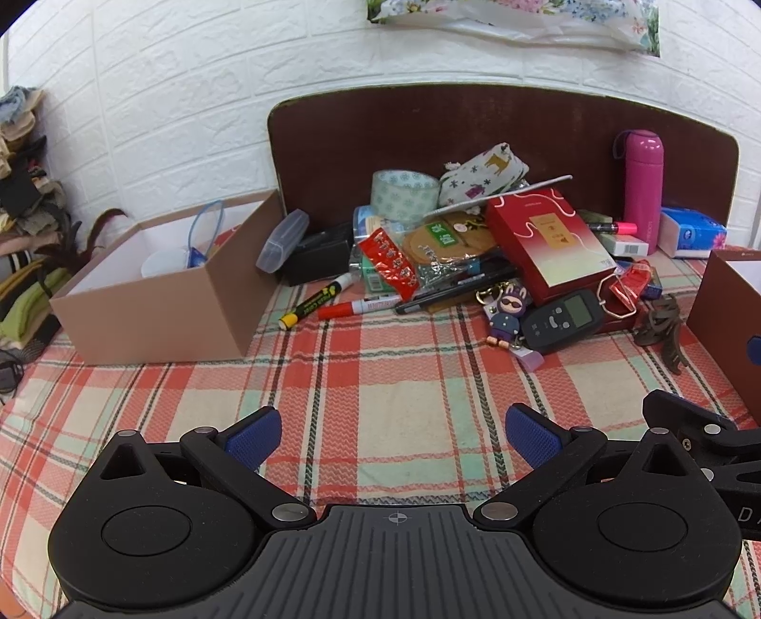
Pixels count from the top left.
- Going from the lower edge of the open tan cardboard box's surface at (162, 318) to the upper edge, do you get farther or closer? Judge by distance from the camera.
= Closer
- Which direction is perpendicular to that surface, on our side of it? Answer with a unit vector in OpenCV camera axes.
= (-0.01, 0.60, -0.80)
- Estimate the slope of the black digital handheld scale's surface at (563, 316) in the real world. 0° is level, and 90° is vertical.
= 33°
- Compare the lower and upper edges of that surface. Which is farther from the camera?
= Upper
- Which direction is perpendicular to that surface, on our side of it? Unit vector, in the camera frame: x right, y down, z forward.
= (-0.44, -0.38, -0.81)
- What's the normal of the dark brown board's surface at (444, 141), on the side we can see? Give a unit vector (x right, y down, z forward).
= (-0.05, 0.55, -0.83)
